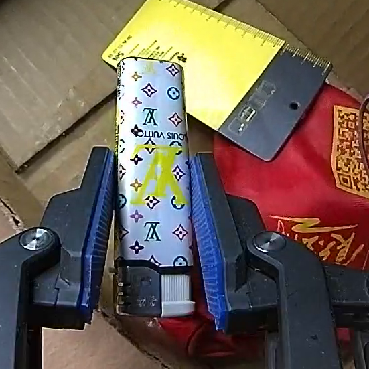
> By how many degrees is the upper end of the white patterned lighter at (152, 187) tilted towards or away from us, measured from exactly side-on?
away from us by 7 degrees
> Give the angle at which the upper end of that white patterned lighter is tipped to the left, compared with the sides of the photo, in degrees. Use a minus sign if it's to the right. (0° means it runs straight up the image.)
0
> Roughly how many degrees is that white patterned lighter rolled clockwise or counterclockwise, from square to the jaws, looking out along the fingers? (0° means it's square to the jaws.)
0 degrees
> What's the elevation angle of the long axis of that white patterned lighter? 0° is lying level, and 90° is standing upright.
2 degrees
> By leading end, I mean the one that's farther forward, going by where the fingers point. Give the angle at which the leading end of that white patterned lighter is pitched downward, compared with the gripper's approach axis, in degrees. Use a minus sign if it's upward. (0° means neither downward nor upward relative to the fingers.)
-50
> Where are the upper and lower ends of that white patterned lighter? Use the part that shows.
(151, 54) and (153, 319)
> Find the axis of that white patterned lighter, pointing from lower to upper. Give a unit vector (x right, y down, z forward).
[-0.03, -0.99, 0.11]
